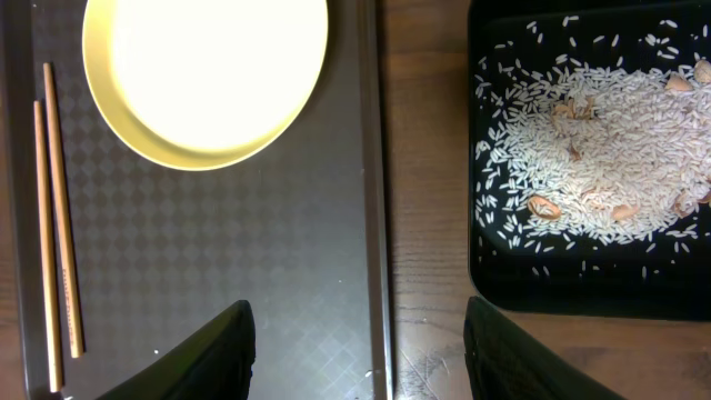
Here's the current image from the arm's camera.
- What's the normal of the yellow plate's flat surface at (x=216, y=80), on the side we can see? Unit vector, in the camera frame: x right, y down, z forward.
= [-0.17, 0.04, -0.98]
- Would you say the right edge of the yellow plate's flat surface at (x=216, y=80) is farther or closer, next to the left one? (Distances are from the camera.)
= Closer.
